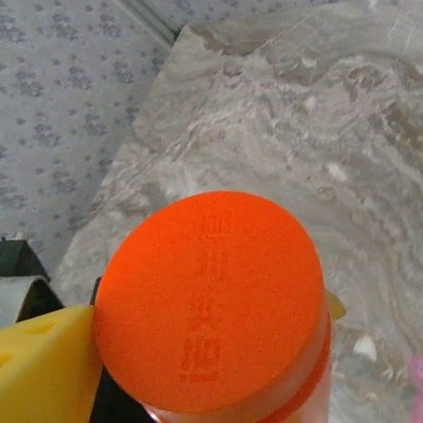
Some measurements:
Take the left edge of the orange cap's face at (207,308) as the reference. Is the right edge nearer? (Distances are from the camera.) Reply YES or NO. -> YES
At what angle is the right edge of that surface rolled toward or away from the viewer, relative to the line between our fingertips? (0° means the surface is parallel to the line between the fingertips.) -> toward the viewer by 6°
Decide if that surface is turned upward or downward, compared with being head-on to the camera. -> upward
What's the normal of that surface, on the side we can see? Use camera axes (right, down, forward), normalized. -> x=-0.22, y=-0.57, z=-0.79
